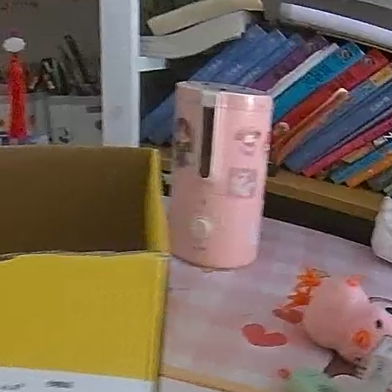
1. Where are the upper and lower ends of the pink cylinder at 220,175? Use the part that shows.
222,84 and 214,268
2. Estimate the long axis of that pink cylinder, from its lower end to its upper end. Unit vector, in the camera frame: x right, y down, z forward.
[0.06, -0.96, -0.27]
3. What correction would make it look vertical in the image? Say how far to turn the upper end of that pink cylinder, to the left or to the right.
Turn it 3° left.
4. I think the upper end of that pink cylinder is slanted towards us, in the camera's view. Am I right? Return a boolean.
True
